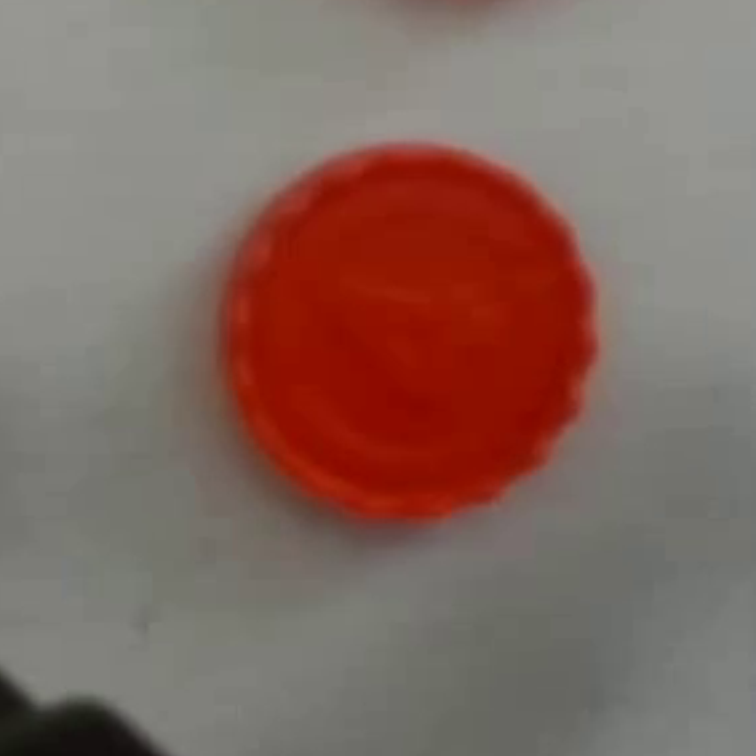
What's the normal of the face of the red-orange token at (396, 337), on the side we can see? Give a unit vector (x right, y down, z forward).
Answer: [0.26, 0.17, -0.95]
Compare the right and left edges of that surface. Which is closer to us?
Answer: The left edge.
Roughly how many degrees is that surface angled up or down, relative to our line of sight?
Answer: Down by 9 degrees.
